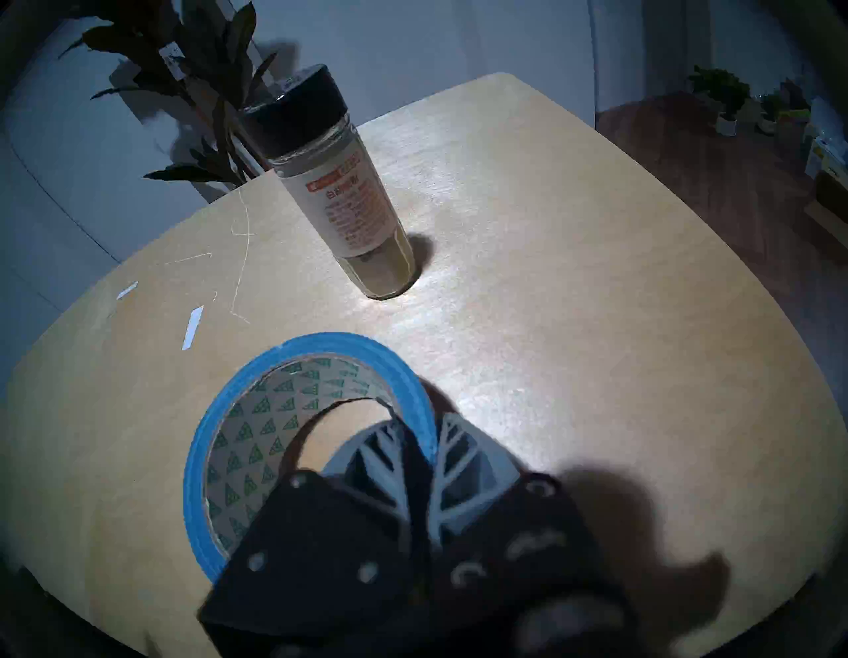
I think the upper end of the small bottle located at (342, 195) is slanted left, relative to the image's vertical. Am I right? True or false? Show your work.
Ends: upper (278, 81); lower (398, 294)
Result: true
